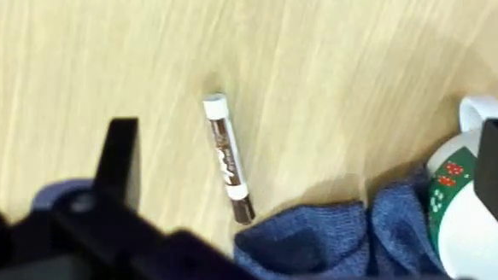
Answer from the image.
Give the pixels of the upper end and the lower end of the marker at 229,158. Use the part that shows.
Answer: 212,94 and 246,224
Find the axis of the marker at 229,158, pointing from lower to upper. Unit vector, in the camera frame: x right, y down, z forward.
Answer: x=-0.22, y=-0.88, z=-0.43
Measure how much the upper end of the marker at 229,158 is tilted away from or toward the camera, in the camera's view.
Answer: 27° toward
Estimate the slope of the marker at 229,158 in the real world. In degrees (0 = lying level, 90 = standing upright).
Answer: 1°
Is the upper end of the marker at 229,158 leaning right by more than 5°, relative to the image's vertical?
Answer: No
